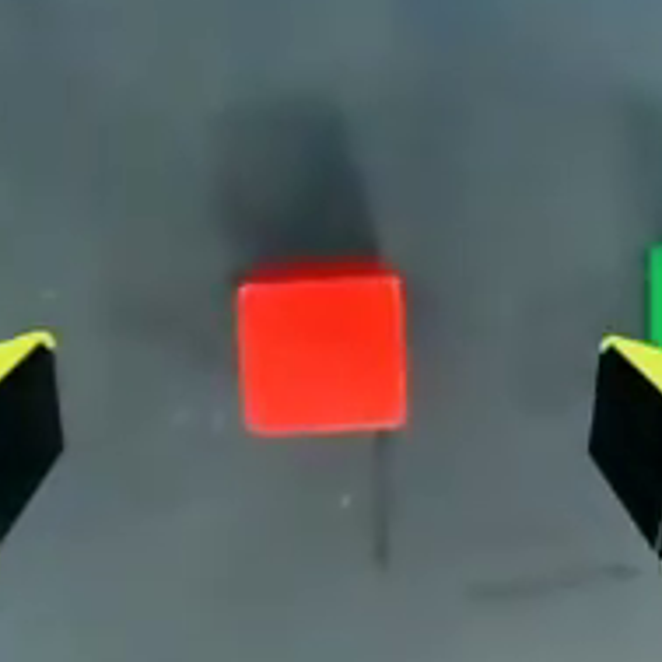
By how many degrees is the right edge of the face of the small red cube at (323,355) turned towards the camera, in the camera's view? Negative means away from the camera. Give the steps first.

Normal (right, down, forward): (0.04, 0.22, -0.97)
Result: -2

